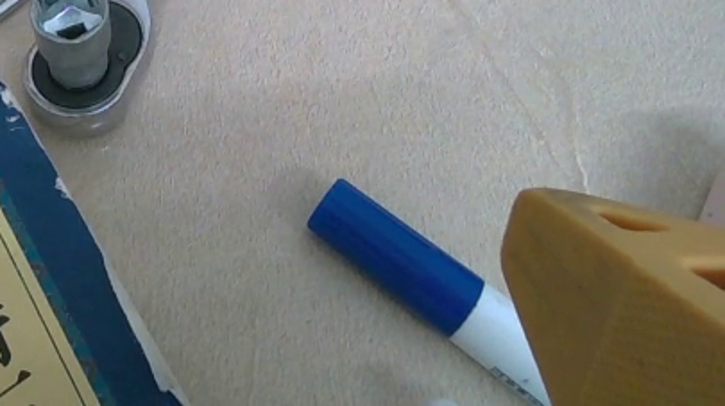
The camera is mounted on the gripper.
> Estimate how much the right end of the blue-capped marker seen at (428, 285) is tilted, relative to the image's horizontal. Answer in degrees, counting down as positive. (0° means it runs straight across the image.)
39
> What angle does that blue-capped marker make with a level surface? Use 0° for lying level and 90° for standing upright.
3°
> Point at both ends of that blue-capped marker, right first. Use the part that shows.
(558, 391) and (321, 198)
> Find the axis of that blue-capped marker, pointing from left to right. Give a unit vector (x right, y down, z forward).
x=0.79, y=0.61, z=-0.07
